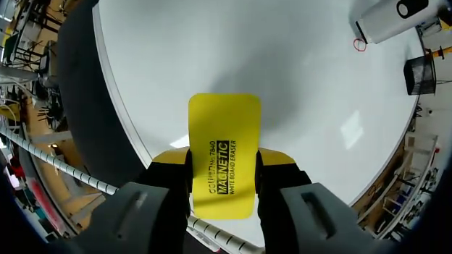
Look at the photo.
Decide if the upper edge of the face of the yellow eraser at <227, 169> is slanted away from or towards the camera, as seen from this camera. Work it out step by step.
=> Normal (right, down, forward): x=0.03, y=0.21, z=-0.98
Result: towards
